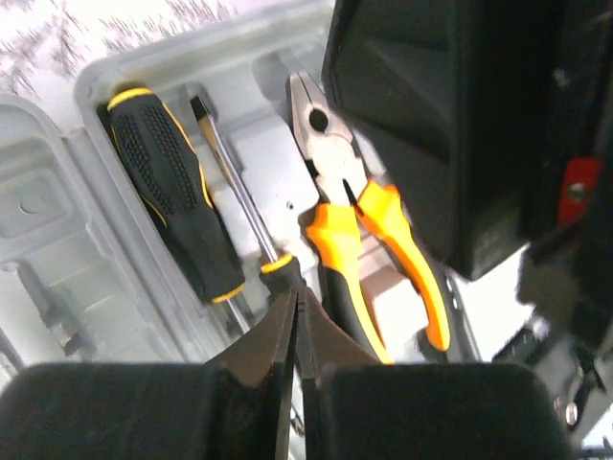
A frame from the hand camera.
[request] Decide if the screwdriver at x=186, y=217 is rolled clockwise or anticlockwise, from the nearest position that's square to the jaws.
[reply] anticlockwise
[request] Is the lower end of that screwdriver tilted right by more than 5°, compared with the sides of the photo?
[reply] yes
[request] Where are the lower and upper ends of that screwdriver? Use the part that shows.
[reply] x=241, y=331 and x=126, y=90
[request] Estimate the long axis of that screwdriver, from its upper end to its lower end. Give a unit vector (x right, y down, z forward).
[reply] (0.36, 0.90, 0.23)
